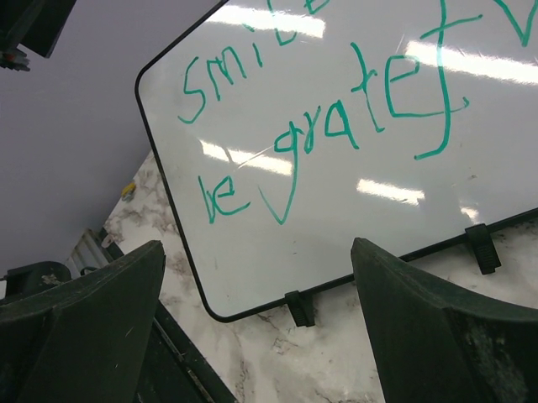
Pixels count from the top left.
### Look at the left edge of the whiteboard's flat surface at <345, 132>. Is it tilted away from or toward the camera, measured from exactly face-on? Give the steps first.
Normal (right, down, forward): (-0.45, -0.02, -0.89)
Result: Away.

